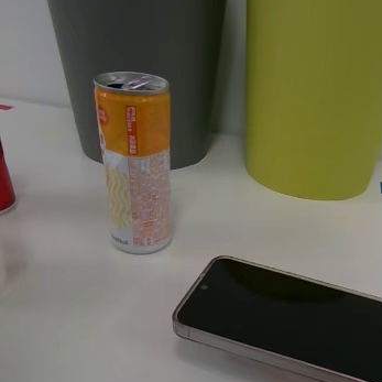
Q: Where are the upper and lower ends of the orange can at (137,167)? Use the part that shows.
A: (128,72) and (145,253)
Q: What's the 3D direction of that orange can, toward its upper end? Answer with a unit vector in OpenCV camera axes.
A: x=0.00, y=-0.90, z=-0.44
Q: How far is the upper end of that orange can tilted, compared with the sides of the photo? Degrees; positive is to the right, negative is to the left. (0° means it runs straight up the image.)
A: -5
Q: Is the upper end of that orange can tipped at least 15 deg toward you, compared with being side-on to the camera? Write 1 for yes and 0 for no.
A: 1
